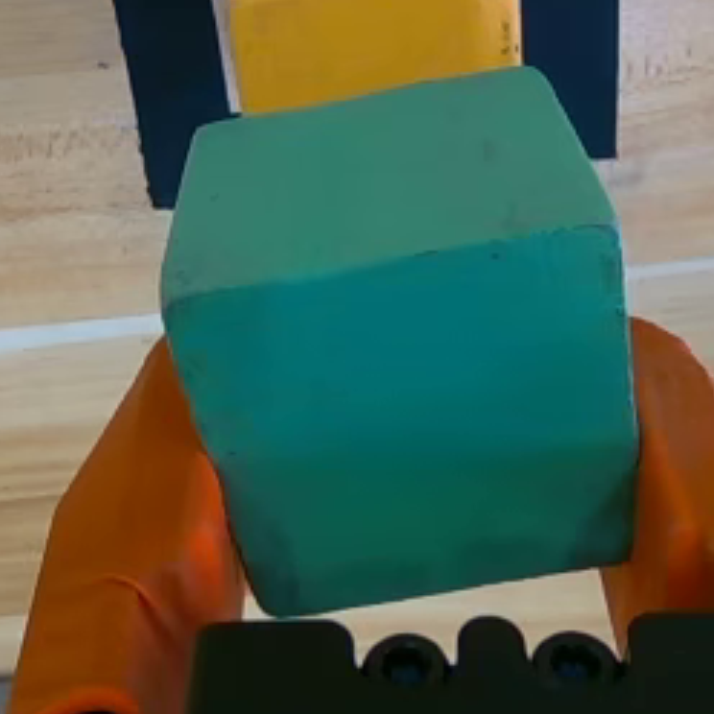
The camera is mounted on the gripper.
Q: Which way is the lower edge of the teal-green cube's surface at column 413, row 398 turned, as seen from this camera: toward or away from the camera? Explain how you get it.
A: Normal (right, down, forward): [0.03, 0.52, -0.85]
Result: Away from the camera.
